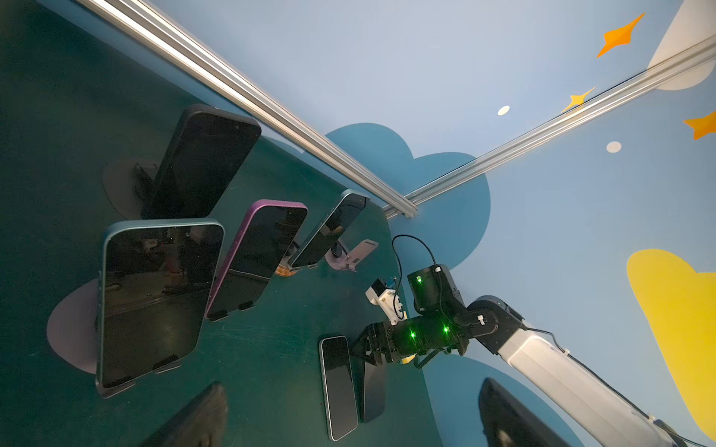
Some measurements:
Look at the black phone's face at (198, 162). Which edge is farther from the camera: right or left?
the right edge
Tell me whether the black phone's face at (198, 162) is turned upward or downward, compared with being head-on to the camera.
downward
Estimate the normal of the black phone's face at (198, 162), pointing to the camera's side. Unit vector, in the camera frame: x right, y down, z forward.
[0.52, 0.82, -0.22]
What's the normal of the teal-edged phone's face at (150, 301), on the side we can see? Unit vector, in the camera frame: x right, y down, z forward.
[0.71, 0.54, -0.45]
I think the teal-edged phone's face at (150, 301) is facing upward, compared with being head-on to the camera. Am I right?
no
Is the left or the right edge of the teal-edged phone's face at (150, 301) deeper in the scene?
the right edge
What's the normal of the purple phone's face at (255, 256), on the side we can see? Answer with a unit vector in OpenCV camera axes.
[0.68, 0.62, -0.39]
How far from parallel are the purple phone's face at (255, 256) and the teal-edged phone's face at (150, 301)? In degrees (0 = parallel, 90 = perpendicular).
6 degrees
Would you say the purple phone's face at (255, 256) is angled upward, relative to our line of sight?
no
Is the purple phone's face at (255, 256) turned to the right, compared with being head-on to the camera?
yes
